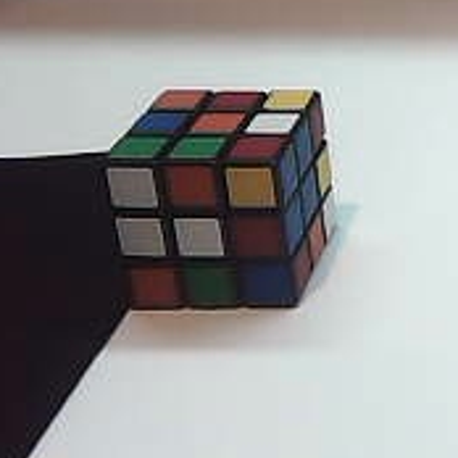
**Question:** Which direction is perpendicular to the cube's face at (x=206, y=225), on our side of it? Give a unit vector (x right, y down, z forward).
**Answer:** (-0.28, 0.52, -0.81)

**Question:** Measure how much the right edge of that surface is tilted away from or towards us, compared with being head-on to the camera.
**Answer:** 20 deg towards.

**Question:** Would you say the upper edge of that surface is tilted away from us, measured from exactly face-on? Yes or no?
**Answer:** No.

